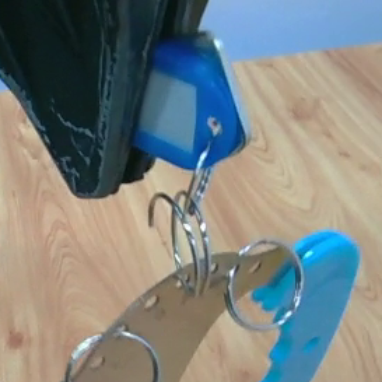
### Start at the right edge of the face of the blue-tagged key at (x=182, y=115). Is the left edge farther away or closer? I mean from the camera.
Farther away.

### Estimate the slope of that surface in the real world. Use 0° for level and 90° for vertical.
87 degrees.

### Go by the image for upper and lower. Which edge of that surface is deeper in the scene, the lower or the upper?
Lower.

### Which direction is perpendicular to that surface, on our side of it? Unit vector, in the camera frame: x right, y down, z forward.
x=-0.59, y=0.47, z=-0.65

